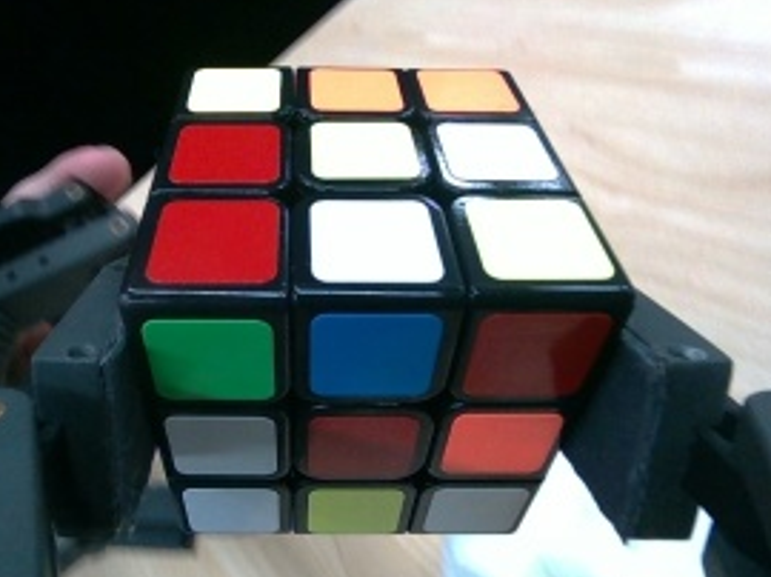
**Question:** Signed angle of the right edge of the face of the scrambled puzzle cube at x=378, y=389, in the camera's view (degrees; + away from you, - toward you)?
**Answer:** 8

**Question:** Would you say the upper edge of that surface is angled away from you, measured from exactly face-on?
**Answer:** no

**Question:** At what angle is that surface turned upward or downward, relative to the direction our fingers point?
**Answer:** down by 19 deg

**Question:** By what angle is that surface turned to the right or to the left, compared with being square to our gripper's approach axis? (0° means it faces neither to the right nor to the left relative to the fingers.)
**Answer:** 0 deg

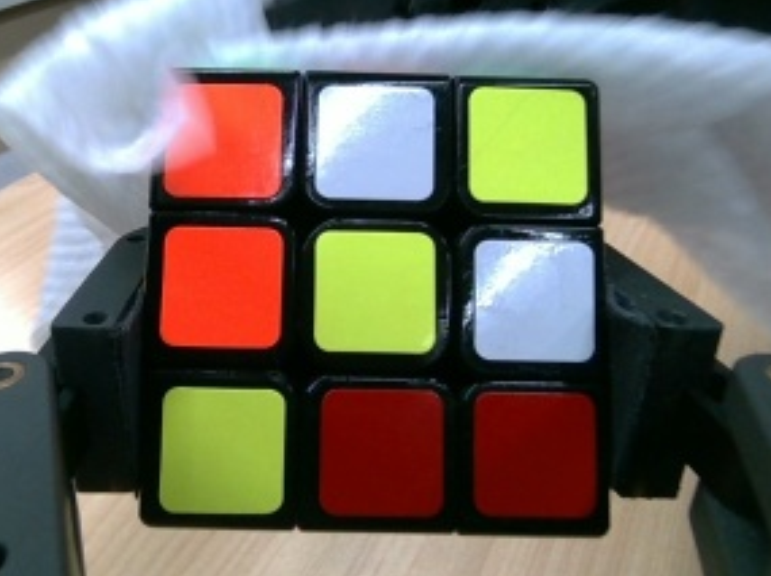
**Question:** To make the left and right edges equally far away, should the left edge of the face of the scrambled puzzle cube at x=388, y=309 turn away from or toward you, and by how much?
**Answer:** turn it away from me by 7 deg

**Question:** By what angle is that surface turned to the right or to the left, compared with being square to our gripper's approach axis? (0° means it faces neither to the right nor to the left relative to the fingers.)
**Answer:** left by 3 deg

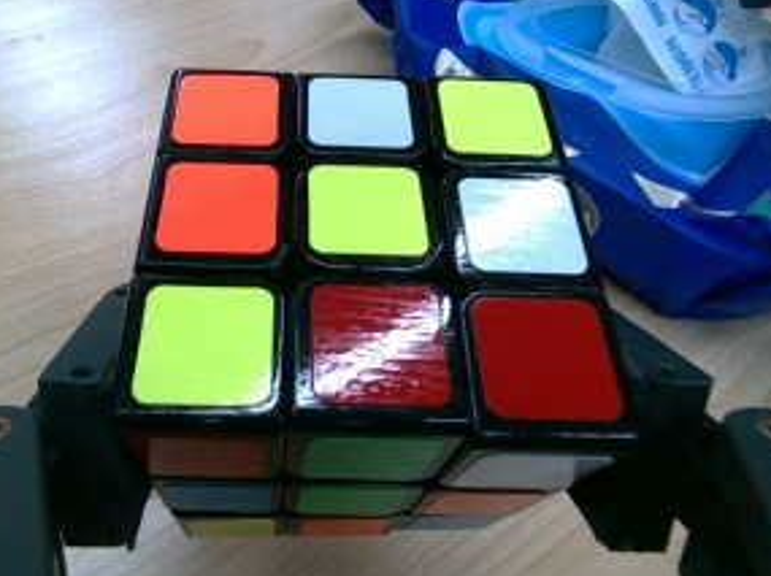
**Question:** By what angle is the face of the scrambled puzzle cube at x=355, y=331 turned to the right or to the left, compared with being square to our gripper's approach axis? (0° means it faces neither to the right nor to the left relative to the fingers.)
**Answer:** right by 1 deg

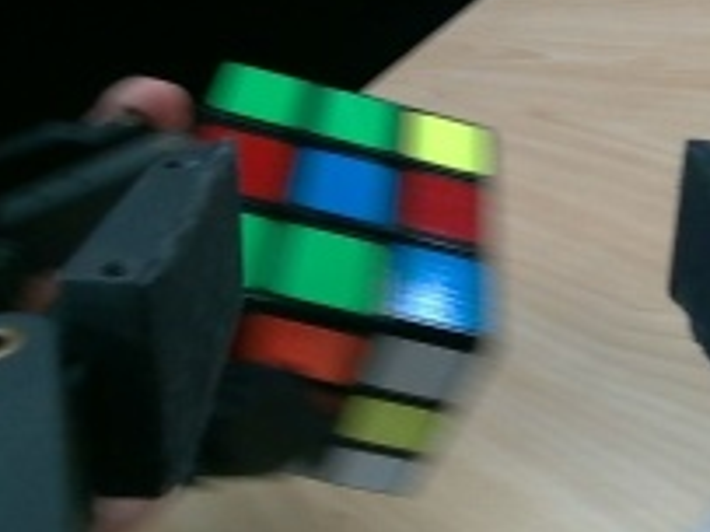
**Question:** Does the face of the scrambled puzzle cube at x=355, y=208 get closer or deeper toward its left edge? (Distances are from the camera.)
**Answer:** closer

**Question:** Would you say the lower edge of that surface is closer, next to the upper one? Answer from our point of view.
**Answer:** yes

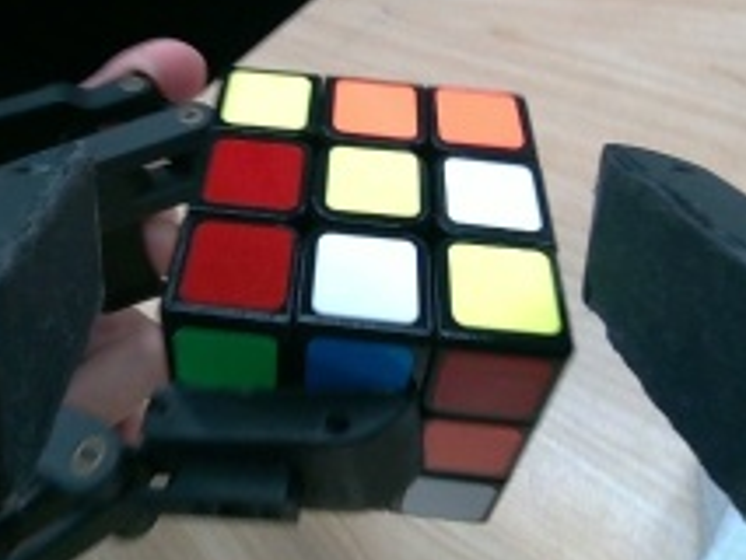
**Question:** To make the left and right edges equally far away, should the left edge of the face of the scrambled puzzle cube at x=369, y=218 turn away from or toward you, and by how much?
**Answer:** turn it away from me by 5 deg

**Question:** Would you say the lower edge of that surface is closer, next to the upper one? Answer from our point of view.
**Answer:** yes

